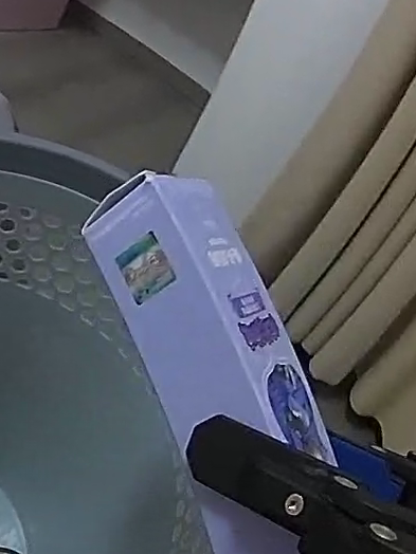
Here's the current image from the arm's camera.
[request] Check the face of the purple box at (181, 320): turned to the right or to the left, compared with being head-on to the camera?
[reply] to the left
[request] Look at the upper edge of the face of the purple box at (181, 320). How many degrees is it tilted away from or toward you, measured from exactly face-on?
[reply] 4° toward me
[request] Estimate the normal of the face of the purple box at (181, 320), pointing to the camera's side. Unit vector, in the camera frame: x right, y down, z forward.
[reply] (-0.31, 0.02, -0.95)
